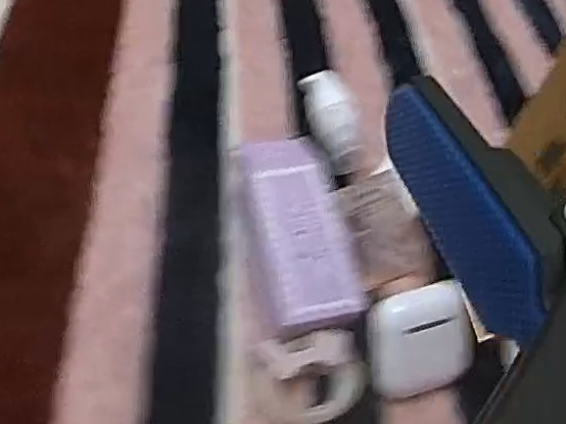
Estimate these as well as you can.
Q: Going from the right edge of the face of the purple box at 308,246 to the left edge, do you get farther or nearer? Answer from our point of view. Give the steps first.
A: Normal (right, down, forward): [0.23, -0.51, -0.83]
Result: Nearer.
